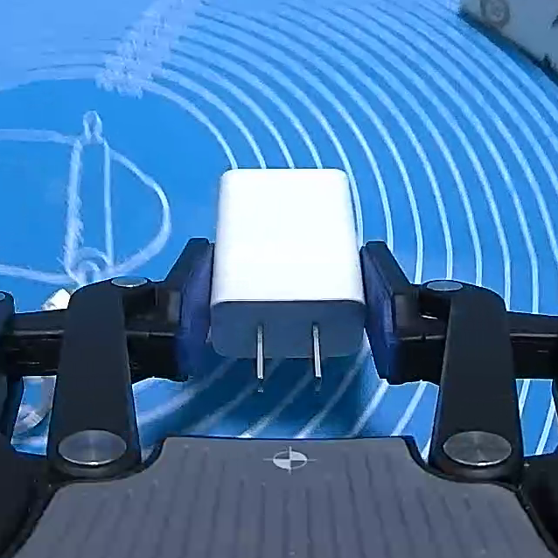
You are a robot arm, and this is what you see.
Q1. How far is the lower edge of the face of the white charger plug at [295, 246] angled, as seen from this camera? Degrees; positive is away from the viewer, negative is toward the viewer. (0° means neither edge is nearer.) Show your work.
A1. Normal (right, down, forward): [0.02, -0.59, -0.80]
Result: -39

